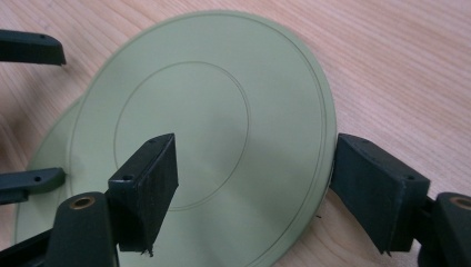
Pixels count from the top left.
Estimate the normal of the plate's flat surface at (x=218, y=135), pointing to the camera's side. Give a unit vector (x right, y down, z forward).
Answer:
[-0.27, -0.24, -0.93]
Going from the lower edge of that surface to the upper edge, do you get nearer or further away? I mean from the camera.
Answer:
Further away.
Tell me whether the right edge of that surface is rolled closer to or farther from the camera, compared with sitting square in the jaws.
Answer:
Closer to the camera.
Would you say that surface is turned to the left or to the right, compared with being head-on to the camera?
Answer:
To the left.
